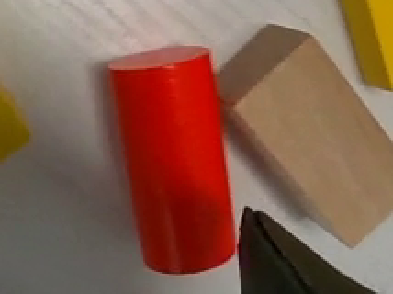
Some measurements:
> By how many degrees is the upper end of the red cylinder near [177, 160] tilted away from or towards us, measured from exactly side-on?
20° towards
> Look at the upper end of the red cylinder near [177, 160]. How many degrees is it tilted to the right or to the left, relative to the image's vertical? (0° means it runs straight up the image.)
7° left
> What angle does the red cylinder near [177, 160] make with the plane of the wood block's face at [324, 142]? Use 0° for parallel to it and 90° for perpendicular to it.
1°
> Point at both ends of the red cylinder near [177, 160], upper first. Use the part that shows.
[164, 47] and [189, 273]
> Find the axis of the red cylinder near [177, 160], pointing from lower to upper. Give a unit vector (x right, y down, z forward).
[-0.10, -0.94, -0.31]
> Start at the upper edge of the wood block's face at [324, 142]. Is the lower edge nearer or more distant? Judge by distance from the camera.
more distant
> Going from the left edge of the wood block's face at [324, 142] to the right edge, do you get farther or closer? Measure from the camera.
farther
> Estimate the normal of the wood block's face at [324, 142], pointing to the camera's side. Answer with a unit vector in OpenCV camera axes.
[0.31, 0.24, -0.92]
